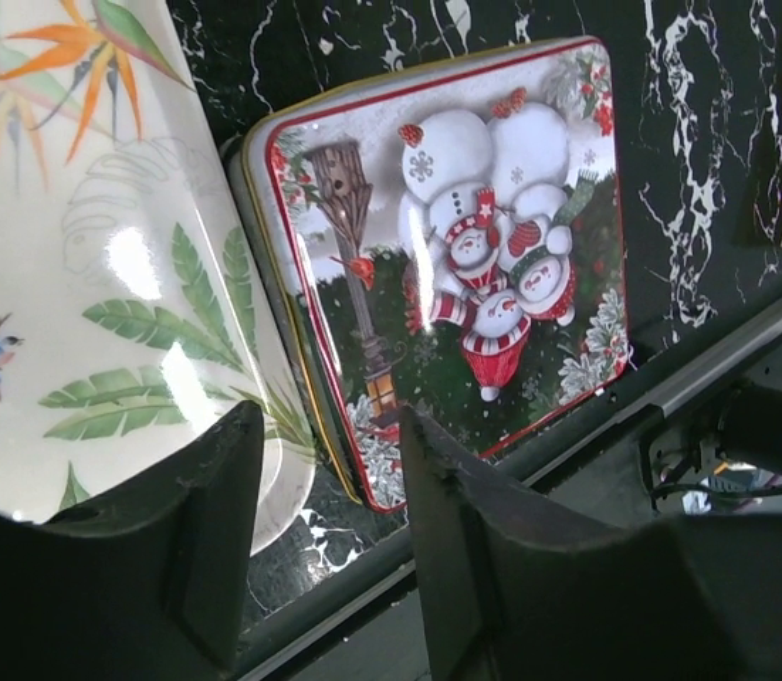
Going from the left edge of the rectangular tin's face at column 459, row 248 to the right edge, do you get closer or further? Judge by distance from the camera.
Further.

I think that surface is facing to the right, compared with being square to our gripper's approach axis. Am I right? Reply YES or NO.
YES

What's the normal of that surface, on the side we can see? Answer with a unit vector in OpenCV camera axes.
(0.54, 0.20, -0.82)

